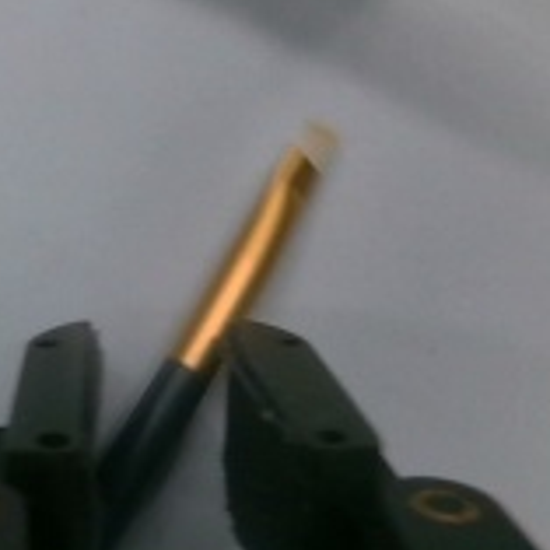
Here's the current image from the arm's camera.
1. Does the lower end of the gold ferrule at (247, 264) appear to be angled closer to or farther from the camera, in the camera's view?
closer
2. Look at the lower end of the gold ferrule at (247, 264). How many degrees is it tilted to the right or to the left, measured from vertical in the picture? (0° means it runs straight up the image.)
left by 30°
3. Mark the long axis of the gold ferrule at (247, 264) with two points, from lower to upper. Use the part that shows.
(187, 367) and (310, 156)
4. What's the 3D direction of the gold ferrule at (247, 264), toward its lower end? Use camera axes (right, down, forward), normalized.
[-0.47, 0.83, -0.30]
